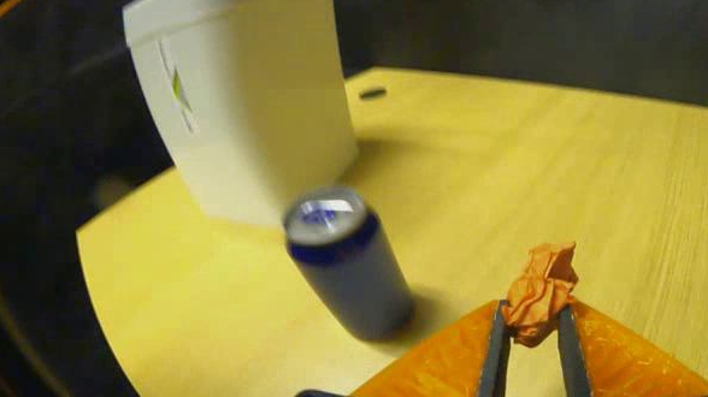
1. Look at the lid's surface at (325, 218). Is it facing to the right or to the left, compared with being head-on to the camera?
Left.
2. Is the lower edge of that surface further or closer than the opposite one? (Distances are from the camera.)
Closer.
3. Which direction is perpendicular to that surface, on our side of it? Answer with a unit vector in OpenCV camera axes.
x=-0.27, y=-0.72, z=-0.64
